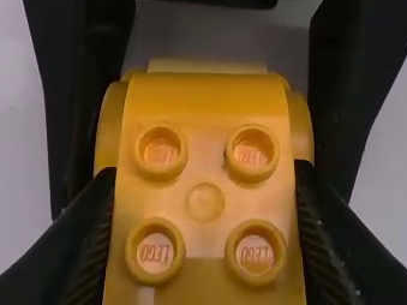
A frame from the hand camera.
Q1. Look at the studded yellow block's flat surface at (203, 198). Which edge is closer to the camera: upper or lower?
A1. the lower edge

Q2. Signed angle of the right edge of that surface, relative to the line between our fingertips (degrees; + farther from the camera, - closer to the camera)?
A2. 2

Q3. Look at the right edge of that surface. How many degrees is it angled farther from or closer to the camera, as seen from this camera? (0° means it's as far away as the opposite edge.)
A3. 2 deg farther from the camera

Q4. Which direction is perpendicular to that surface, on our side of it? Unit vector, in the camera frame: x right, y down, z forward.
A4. [0.04, -0.26, -0.96]

